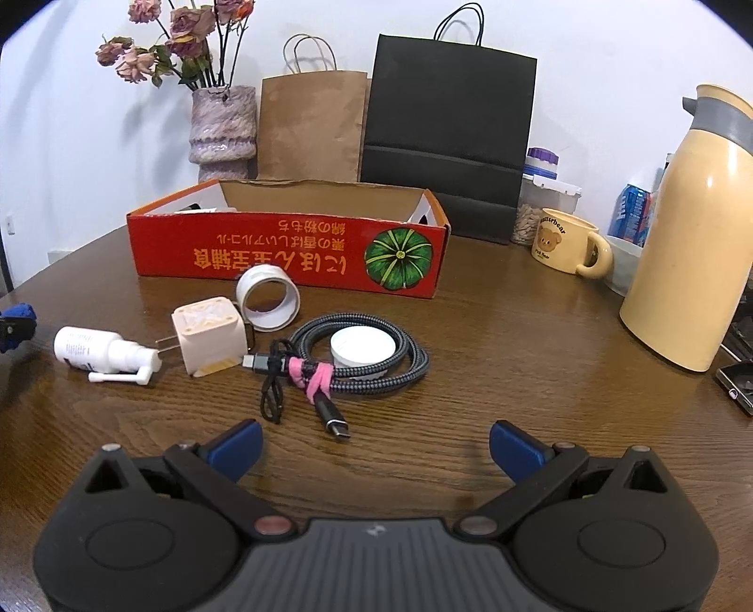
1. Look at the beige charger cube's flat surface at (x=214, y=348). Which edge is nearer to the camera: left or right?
left
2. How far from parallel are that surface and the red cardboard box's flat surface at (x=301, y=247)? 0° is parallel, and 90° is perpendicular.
40 deg
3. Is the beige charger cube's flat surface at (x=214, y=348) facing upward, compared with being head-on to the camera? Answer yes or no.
no
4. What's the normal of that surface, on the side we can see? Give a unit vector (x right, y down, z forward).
[0.60, 0.42, -0.69]
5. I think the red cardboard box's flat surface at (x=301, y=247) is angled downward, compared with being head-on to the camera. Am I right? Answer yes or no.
yes
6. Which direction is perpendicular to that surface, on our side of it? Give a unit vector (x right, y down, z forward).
[-0.06, 0.51, -0.86]
